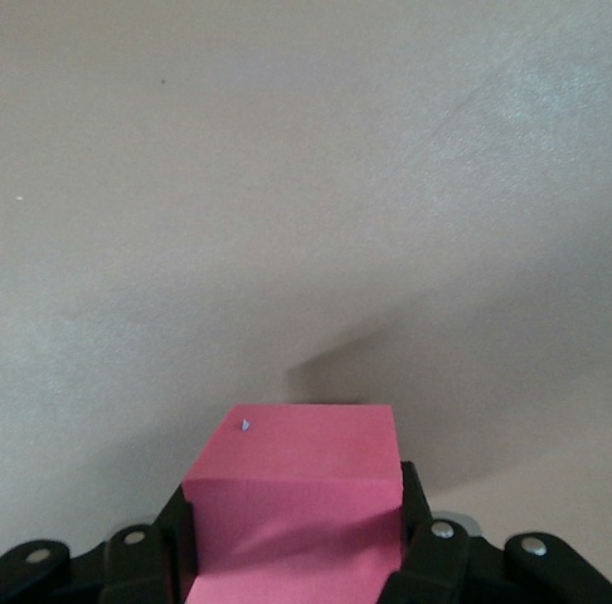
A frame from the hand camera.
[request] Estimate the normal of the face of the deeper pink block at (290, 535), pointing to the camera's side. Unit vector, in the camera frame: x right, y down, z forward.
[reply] (-0.08, 0.15, -0.99)
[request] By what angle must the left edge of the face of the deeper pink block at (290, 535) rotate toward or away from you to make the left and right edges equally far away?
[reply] Turn it toward me by 7 degrees
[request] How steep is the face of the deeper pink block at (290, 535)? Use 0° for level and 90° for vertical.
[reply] 1 degree
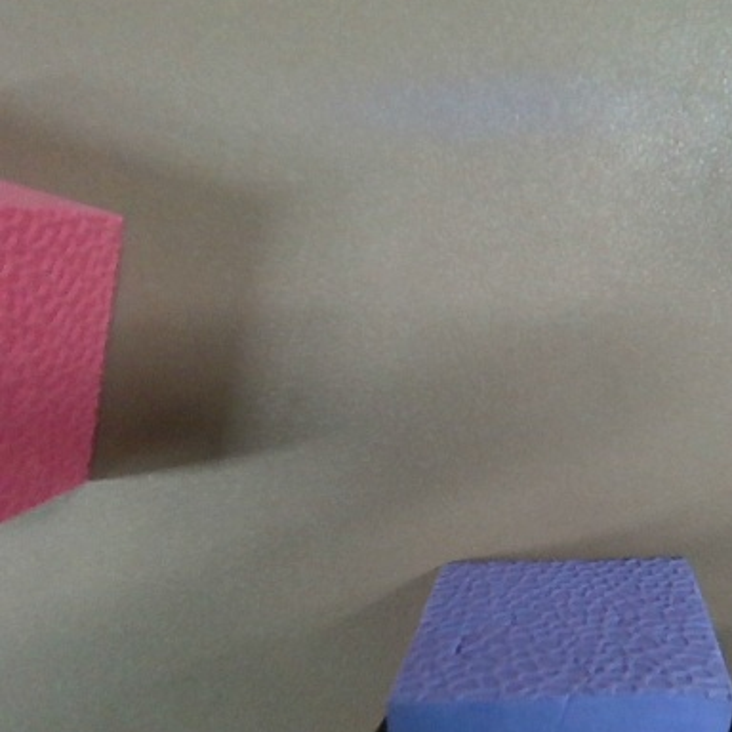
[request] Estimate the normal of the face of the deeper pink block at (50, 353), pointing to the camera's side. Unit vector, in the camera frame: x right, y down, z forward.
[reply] (0.95, 0.25, -0.21)
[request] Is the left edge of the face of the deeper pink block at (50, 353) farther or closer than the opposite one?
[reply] Closer
